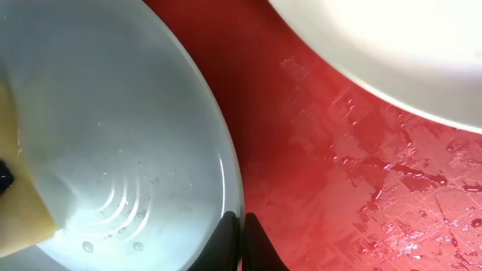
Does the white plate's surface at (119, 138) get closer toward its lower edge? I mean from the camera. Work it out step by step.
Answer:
Normal (right, down, forward): [-0.22, 0.25, -0.94]
Result: nope
